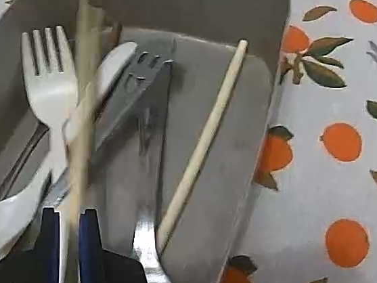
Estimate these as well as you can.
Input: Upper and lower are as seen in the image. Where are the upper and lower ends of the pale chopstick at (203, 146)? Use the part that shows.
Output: (245, 39) and (154, 250)
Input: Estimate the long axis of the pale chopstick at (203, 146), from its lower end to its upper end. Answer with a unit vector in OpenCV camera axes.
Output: (0.37, -0.80, 0.48)
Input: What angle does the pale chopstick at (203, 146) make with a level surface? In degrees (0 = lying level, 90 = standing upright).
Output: 2°.
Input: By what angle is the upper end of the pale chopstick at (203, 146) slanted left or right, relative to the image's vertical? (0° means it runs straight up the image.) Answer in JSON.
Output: {"direction": "right", "degrees": 23}
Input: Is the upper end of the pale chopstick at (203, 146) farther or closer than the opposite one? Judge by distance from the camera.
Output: Farther.
